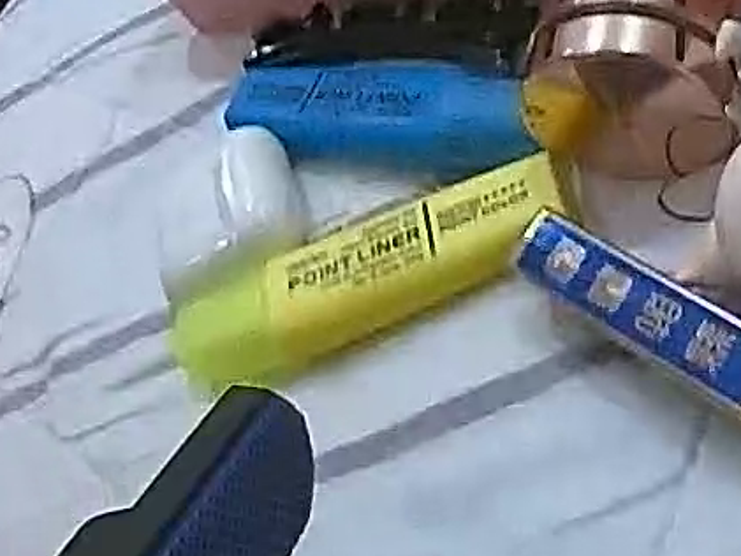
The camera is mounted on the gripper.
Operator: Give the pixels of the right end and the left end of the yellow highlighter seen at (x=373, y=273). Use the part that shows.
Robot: (x=570, y=179) and (x=179, y=366)
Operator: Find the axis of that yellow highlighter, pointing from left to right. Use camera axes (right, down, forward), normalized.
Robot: (0.86, -0.41, -0.32)
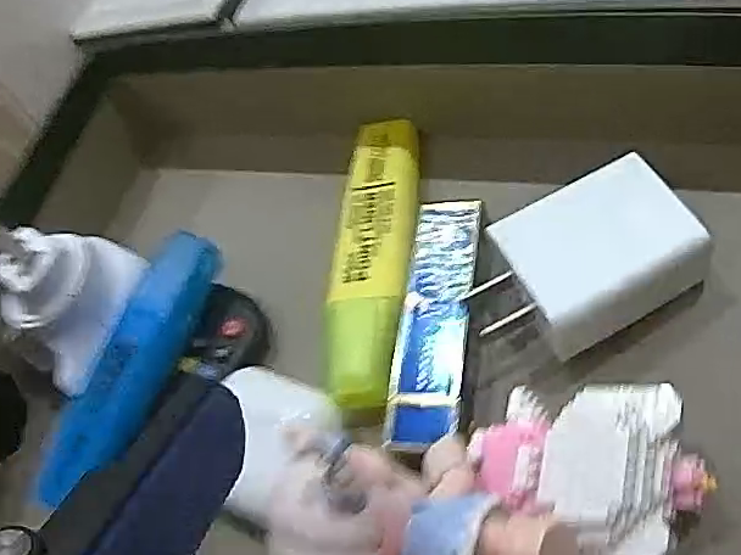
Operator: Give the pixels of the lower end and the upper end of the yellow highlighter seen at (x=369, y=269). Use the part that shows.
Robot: (x=352, y=421) and (x=390, y=118)
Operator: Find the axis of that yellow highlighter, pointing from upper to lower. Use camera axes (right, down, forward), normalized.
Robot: (-0.11, 0.84, -0.53)
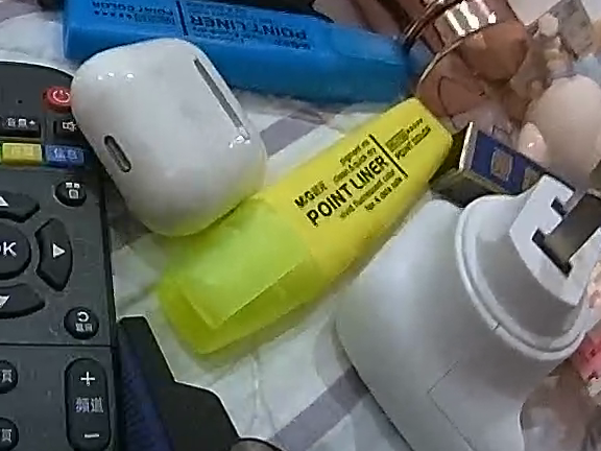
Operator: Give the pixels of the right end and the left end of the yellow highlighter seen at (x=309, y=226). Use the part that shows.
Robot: (x=438, y=118) and (x=172, y=326)
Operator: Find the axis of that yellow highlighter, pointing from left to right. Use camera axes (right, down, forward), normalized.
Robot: (0.61, -0.45, 0.65)
